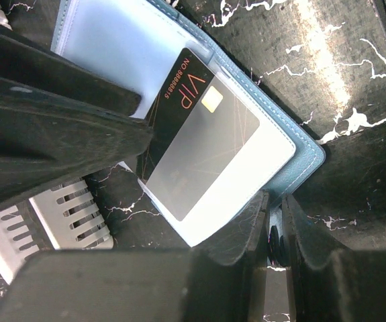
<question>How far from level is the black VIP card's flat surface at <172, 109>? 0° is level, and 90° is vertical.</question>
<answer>1 degree.</answer>
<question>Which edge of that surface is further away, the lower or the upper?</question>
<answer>The lower edge.</answer>
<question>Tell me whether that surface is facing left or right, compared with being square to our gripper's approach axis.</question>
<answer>Left.</answer>
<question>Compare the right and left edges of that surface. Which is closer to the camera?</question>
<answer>The right edge.</answer>
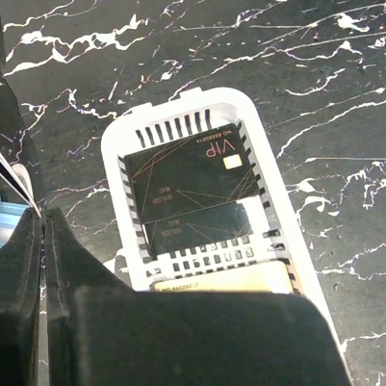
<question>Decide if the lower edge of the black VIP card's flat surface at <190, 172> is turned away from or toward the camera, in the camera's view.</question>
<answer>Toward the camera.</answer>
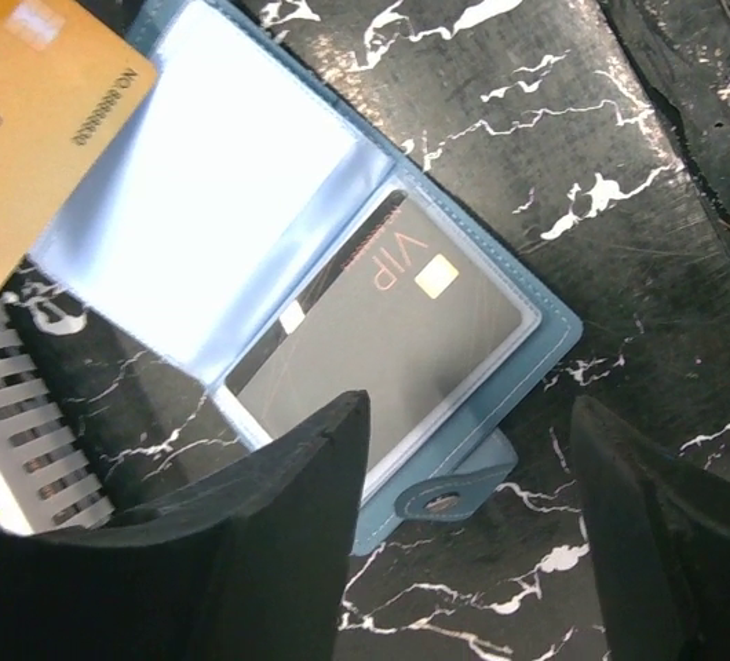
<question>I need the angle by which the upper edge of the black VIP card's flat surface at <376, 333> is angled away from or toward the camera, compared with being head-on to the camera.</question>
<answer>Toward the camera by 7 degrees.</answer>
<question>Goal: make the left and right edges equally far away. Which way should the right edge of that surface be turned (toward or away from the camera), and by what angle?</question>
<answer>Turn it away from the camera by 21 degrees.</answer>
